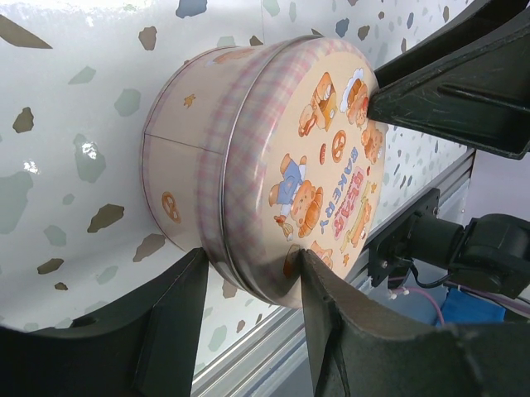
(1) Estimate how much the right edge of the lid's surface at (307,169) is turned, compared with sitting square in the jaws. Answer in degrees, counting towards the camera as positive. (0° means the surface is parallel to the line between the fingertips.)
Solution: -49
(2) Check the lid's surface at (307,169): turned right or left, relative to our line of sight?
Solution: right
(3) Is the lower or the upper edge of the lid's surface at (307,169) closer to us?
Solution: upper
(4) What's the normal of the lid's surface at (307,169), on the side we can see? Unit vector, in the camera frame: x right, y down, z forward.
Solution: (0.75, 0.20, -0.63)
